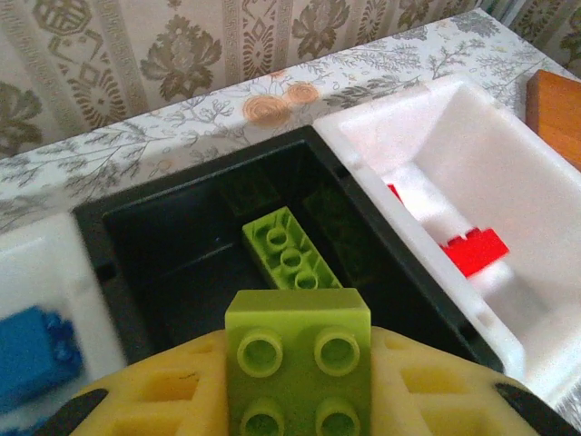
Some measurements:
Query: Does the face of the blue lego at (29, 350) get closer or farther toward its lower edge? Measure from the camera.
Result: Closer.
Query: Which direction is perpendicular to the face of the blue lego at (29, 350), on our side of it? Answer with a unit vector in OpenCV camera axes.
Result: (0.14, -0.50, -0.85)
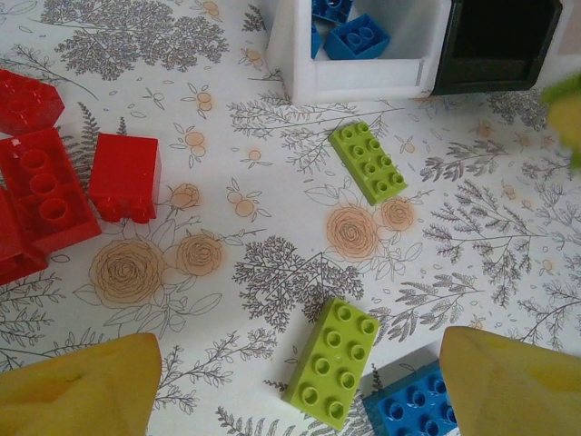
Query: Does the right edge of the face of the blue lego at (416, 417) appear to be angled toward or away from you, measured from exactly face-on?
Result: Away from me.
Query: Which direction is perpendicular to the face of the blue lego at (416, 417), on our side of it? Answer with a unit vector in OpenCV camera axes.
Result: (0.24, -0.41, -0.88)
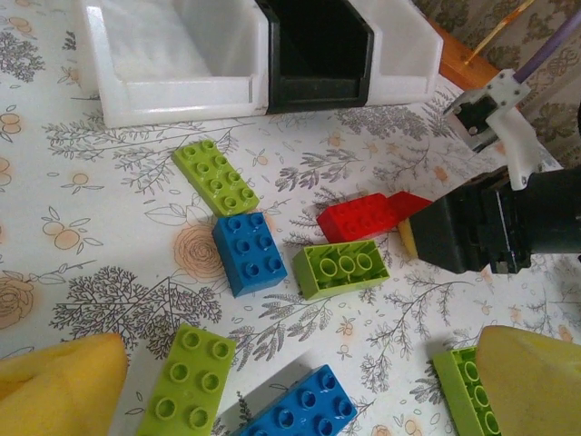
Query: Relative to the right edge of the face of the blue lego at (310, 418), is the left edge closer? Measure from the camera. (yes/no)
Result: Yes.
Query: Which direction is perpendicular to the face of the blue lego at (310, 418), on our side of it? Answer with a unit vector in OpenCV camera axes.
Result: (0.42, -0.50, -0.76)
